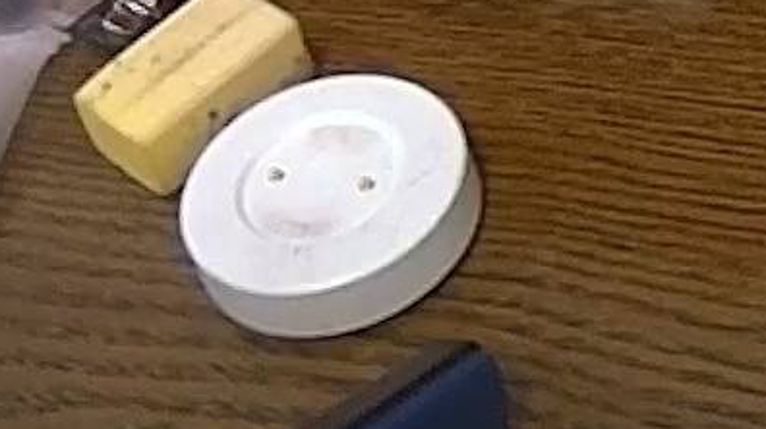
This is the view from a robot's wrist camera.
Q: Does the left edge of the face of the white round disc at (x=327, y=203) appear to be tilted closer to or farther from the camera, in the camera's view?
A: farther
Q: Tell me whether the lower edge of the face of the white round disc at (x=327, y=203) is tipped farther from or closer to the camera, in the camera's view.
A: closer
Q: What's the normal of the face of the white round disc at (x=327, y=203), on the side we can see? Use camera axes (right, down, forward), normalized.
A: [-0.27, -0.68, -0.68]
